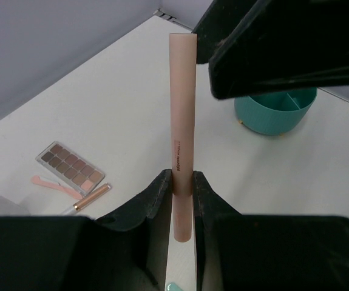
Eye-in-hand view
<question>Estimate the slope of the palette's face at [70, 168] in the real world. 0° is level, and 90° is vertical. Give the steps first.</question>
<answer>Normal (right, down, forward): x=-0.02, y=-0.52, z=-0.86
Up: x=-0.02, y=-0.53, z=-0.85
Result: 1°</answer>
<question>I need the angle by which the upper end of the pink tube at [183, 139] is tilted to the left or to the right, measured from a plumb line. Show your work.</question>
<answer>Ends: upper [183, 33]; lower [183, 241]
Axis, lower to upper (right, down, forward): x=-0.02, y=-0.89, z=-0.46
Up: x=-0.02, y=-0.53, z=-0.85
Result: to the left by 1°</answer>
